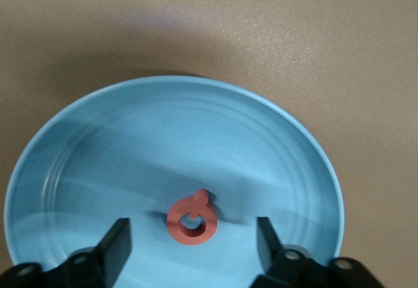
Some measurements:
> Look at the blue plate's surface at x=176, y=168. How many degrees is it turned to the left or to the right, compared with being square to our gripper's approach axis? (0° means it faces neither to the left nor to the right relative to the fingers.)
Right by 2 degrees
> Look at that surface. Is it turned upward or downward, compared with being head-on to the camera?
Down
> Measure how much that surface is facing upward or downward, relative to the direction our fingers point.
Down by 11 degrees
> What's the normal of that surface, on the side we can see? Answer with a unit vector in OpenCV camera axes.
(0.04, 0.34, -0.94)
